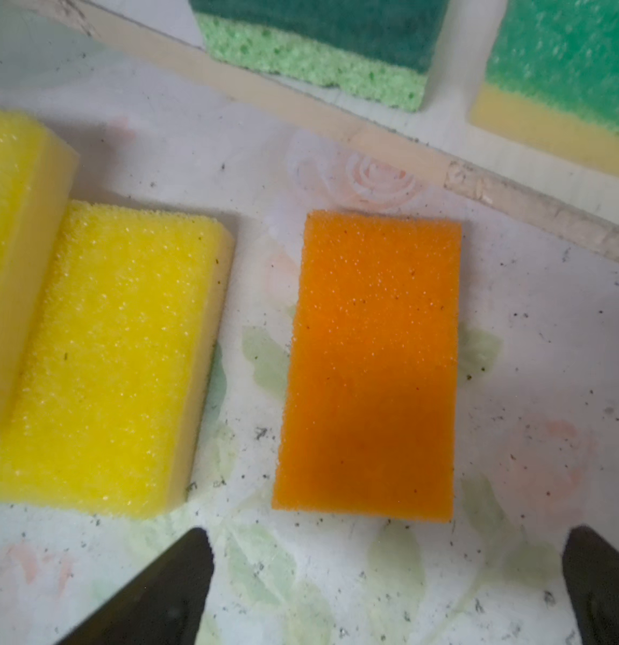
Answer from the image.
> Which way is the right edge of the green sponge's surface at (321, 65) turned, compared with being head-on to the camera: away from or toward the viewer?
Toward
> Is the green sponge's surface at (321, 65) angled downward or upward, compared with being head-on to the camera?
Down
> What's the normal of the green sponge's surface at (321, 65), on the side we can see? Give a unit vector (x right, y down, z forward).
(-0.33, 0.91, -0.25)
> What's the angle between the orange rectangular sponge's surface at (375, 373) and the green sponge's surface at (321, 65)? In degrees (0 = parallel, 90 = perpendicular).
85 degrees
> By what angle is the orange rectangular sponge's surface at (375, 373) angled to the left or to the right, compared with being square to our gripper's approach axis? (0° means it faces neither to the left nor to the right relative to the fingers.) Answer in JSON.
{"direction": "left", "degrees": 1}
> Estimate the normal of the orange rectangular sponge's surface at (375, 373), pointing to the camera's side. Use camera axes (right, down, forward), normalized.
(-0.21, -0.23, -0.95)
